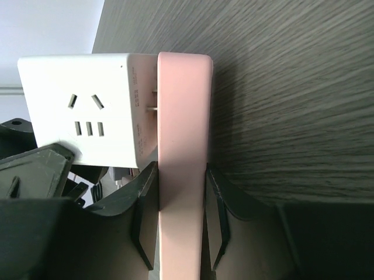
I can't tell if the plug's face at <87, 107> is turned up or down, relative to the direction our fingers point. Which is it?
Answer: Up.
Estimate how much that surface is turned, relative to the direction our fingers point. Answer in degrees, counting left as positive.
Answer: 4
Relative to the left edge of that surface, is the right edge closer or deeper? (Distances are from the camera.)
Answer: Closer.
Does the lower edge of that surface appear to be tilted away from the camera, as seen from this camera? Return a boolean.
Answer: True
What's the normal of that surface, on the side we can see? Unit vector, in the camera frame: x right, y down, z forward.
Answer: x=-0.07, y=0.46, z=-0.88
